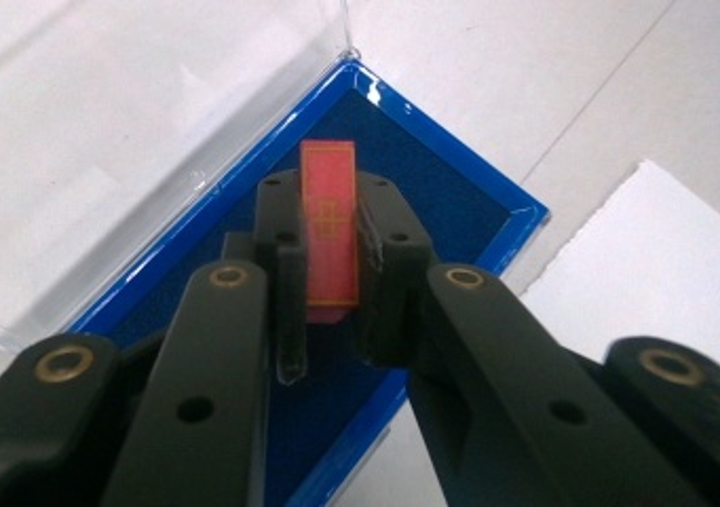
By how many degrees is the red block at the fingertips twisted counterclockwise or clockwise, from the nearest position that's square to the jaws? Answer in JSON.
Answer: {"direction": "CCW", "degrees": 5}
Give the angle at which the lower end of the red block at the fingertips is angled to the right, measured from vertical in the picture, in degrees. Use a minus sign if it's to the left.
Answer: 5
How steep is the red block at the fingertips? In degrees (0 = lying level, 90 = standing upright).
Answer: 6 deg
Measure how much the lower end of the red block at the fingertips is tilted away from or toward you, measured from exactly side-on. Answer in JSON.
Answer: {"direction": "toward", "degrees": 12}
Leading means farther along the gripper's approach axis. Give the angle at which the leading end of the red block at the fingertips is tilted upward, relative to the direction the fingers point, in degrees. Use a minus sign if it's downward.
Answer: 64
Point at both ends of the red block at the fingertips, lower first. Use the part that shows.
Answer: x=339, y=321 and x=323, y=139
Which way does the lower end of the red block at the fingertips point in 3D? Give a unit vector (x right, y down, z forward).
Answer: x=0.09, y=0.99, z=-0.14
